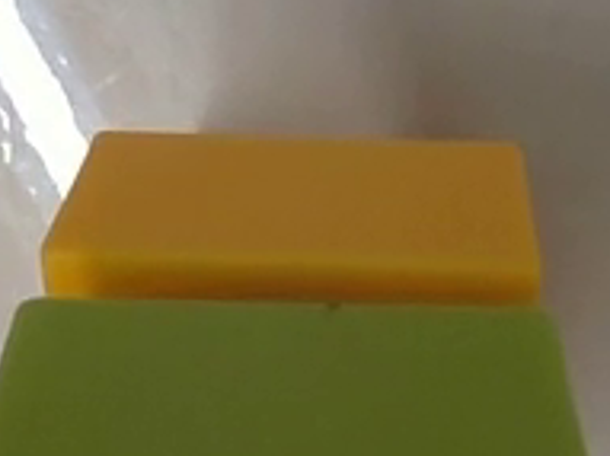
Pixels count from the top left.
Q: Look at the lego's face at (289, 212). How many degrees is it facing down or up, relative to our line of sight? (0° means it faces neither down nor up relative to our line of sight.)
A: Up by 62°.
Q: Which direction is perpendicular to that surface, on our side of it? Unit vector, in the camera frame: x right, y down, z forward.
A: [0.03, -0.88, -0.47]
